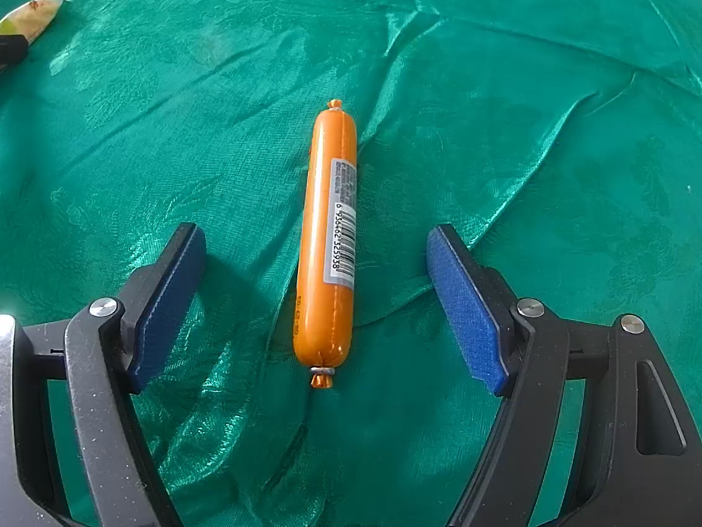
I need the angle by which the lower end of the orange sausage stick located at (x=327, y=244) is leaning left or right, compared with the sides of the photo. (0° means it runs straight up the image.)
Left by 3°.
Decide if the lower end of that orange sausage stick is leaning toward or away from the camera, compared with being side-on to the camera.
Toward the camera.
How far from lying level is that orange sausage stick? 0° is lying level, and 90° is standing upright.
2°.
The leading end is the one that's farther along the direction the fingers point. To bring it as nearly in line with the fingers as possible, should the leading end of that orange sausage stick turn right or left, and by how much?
Turn it left by 5°.
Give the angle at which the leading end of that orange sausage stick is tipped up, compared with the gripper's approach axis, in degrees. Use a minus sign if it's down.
34
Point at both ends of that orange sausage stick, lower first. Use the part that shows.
(x=318, y=388) and (x=334, y=99)
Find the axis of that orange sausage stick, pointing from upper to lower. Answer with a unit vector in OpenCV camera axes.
x=-0.02, y=0.93, z=-0.37
